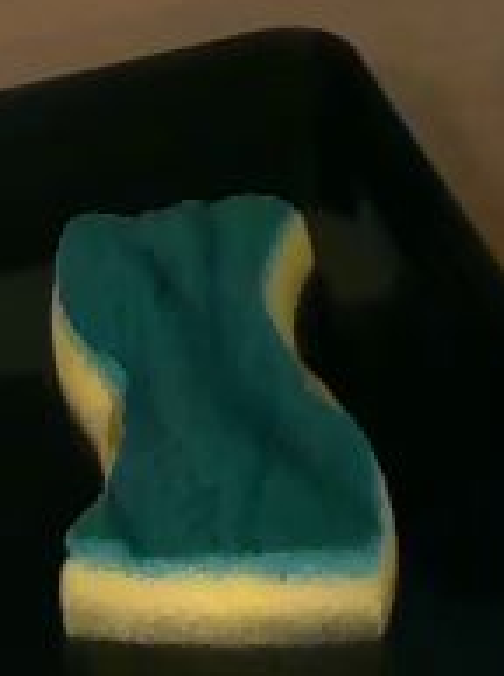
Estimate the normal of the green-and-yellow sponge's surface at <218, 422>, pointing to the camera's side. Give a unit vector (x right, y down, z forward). (-0.06, -0.70, -0.71)
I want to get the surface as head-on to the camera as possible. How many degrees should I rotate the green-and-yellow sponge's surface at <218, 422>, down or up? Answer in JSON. {"turn": "down", "degrees": 41}
